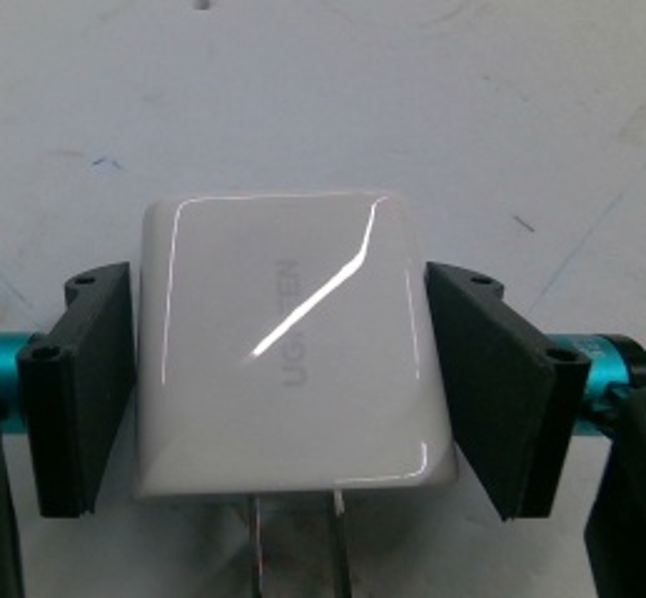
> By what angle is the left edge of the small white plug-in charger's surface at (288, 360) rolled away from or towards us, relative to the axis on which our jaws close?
0 degrees
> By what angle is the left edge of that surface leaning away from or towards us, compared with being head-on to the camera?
6 degrees towards
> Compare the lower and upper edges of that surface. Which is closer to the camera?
lower
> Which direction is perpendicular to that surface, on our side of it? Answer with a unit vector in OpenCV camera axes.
[0.16, -0.36, -0.92]
